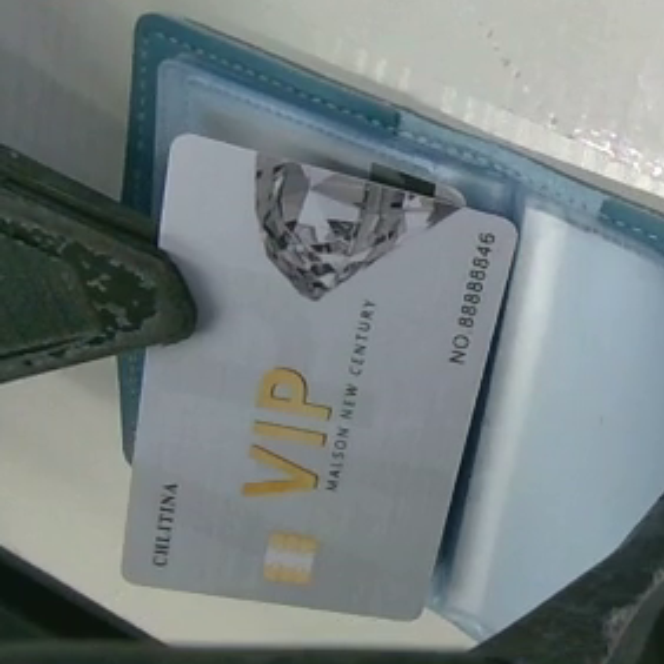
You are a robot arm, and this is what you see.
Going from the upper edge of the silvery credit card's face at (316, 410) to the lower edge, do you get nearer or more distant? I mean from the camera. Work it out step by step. Normal (right, down, forward): x=-0.29, y=0.31, z=-0.91
Result: More distant.
